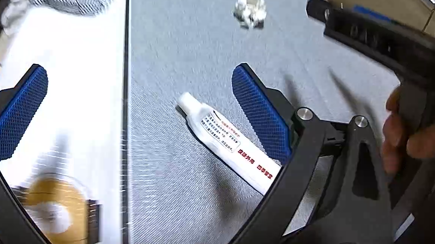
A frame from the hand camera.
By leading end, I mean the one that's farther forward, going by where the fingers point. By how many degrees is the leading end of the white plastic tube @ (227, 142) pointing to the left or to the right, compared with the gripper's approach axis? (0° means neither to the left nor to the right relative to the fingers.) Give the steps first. Ends: left (180, 96); right (274, 184)
Axis, right to left (right, down, forward): (-0.71, -0.70, 0.01)
Fingers: (-0.29, -0.70, 0.65)
Result: 41 deg left
